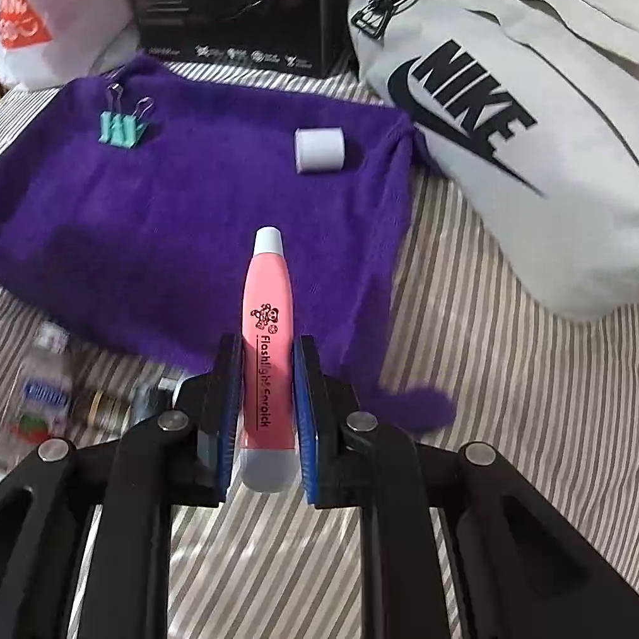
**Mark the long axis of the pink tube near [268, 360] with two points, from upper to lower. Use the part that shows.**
[267, 227] and [269, 492]

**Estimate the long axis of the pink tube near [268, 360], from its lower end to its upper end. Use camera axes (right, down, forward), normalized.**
(-0.06, -0.94, 0.34)

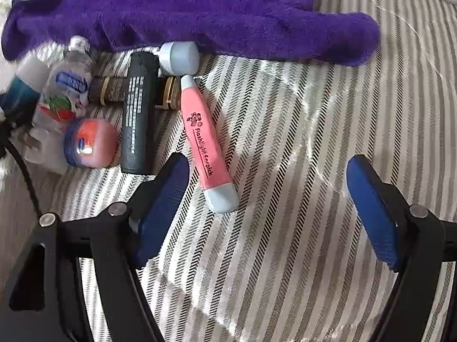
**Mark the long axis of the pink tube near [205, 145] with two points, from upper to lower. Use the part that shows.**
[185, 76] and [228, 212]

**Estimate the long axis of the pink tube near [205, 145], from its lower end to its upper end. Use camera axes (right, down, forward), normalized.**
(-0.32, -0.91, 0.25)

